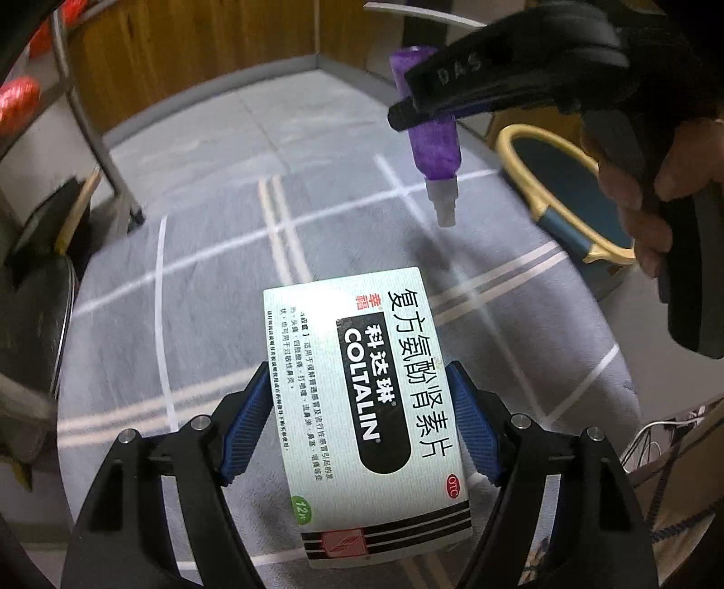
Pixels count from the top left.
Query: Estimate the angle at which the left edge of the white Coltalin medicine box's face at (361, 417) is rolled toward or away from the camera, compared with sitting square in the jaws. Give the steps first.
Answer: Normal (right, down, forward): (0.04, -0.40, -0.92)
Line between the fingertips: (1.00, 0.01, 0.03)
Result: toward by 1 deg
